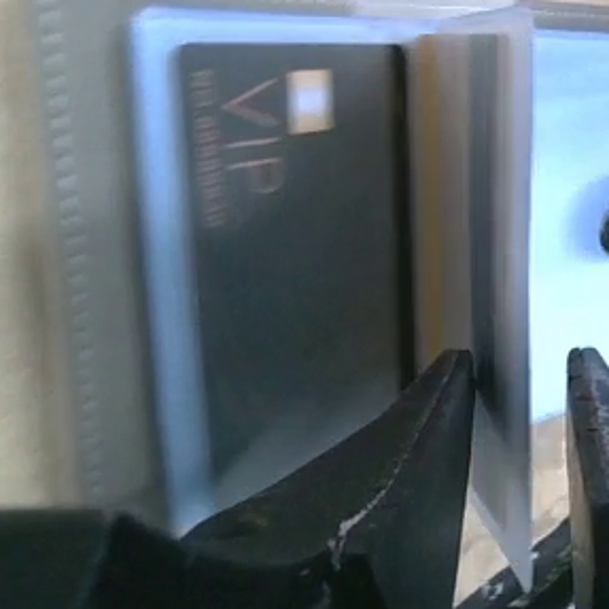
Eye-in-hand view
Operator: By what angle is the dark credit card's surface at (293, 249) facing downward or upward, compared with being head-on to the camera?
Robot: Downward by 13°
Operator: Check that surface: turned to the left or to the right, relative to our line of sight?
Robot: To the right
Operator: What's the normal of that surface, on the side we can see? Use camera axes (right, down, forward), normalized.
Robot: x=0.53, y=0.24, z=-0.82
